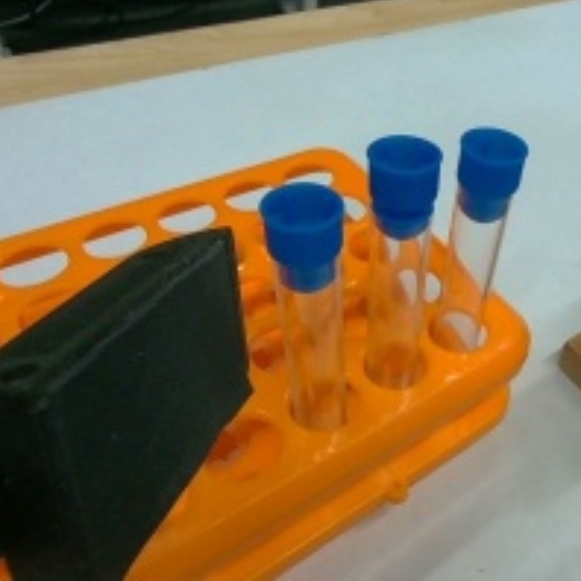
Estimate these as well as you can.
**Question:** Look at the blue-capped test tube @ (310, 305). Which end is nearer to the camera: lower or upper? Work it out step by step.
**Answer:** Ends: lower (323, 431); upper (299, 182)
Axis, upper to lower (right, down, forward): [0.09, 0.72, 0.69]
Result: upper

